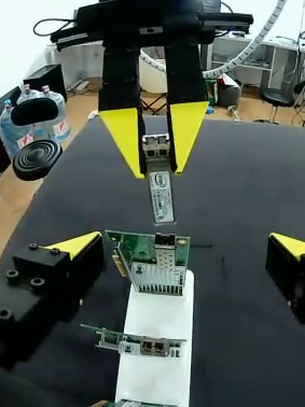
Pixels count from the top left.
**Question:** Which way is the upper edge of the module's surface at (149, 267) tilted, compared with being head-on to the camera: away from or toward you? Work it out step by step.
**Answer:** Normal (right, down, forward): [-0.18, 0.73, -0.66]
Result: Toward.

